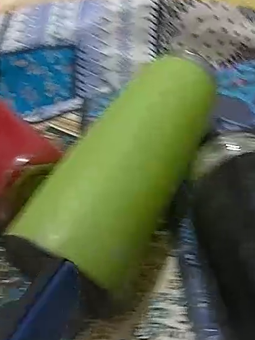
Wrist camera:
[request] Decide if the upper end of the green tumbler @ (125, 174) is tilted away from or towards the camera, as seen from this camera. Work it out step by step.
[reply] Ends: upper (202, 59); lower (55, 292)
Axis, lower to upper (right, down, forward): (0.44, -0.68, 0.59)
Result: away
